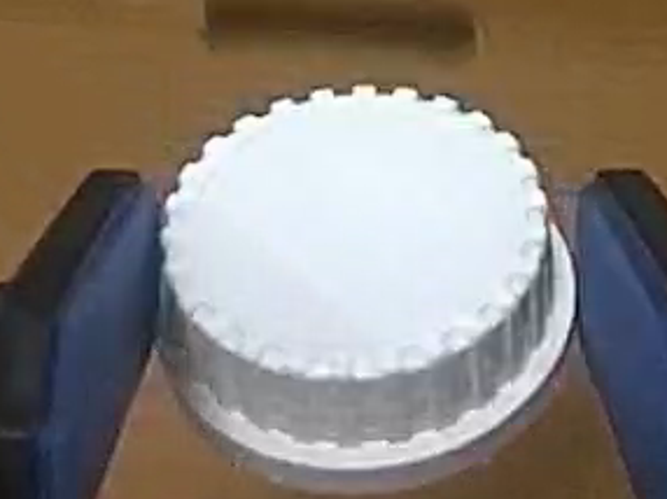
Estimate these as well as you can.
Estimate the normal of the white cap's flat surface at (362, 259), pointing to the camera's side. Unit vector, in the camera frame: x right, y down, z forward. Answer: x=-0.07, y=-0.61, z=-0.79
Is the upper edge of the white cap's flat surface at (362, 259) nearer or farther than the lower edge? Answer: farther
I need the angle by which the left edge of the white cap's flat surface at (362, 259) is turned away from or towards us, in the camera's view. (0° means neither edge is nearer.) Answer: 4° away
